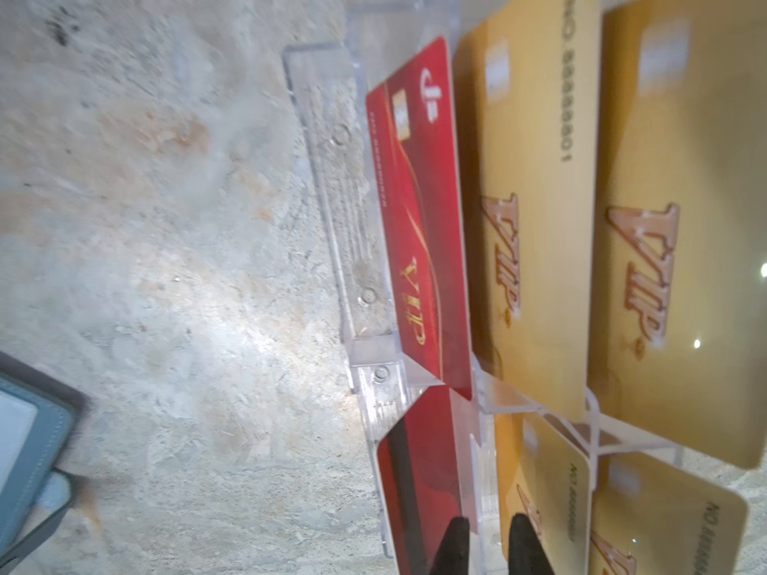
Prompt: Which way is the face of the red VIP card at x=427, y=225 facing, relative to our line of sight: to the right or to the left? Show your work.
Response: Normal (right, down, forward): [-0.93, 0.20, -0.32]
Result: left

